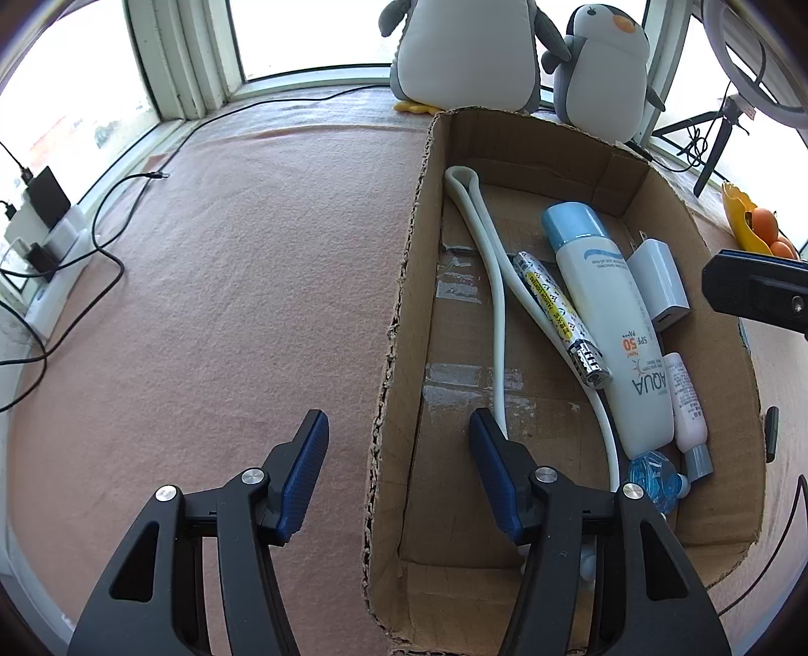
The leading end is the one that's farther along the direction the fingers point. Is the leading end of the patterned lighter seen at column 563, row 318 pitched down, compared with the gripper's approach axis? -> No.
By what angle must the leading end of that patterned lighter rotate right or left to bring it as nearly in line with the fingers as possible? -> Turn it right by 8°.
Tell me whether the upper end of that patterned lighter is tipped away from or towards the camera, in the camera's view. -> Away.
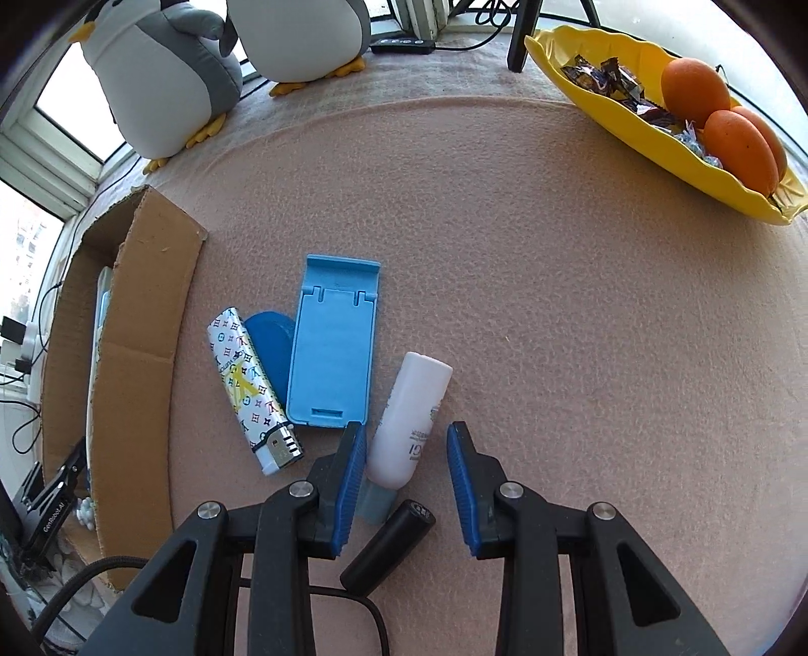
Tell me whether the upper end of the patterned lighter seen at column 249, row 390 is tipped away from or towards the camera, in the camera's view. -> Away.
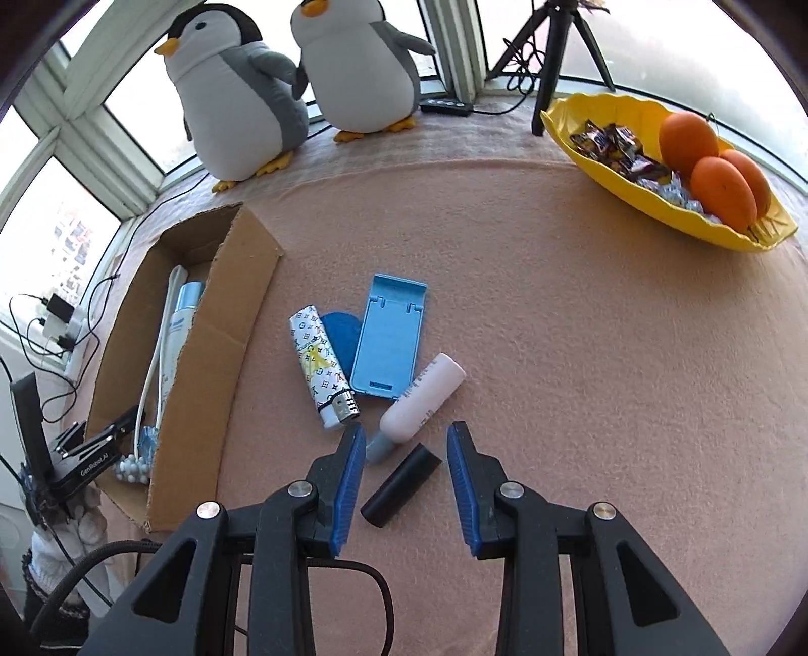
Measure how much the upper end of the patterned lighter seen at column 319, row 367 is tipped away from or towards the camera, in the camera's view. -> Away by 28°.
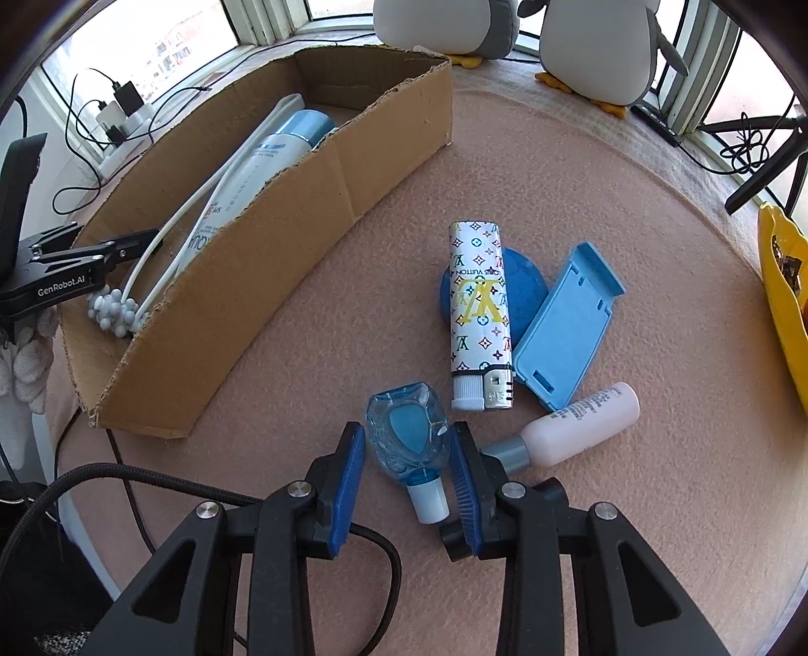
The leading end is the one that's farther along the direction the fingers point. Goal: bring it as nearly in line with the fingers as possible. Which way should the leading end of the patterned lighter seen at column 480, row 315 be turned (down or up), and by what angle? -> Turn it down by 61°.
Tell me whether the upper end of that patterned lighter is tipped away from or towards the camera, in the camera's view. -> Away.
